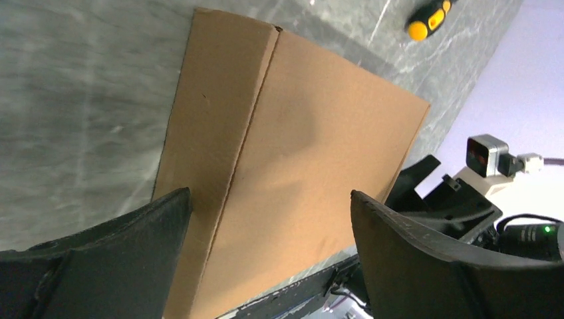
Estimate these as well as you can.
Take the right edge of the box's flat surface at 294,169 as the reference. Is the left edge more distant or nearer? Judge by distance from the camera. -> Nearer
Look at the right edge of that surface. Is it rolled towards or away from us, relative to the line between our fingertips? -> Away
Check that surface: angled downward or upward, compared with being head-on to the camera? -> Down
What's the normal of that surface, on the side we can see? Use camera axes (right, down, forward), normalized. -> x=0.70, y=0.43, z=-0.56
